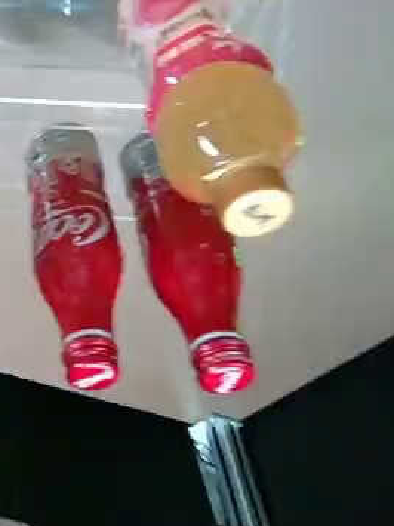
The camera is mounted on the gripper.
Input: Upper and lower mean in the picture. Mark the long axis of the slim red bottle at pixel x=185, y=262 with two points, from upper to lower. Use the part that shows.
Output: x=129, y=140 and x=243, y=389
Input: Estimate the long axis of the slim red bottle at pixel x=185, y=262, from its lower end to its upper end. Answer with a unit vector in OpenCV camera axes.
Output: x=-0.34, y=-0.76, z=0.56
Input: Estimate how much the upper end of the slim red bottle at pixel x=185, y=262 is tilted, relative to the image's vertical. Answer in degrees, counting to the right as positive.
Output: -25
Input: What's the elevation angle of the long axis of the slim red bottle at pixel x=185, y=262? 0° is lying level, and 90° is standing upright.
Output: 81 degrees
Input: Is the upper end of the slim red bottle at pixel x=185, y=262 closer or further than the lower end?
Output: further
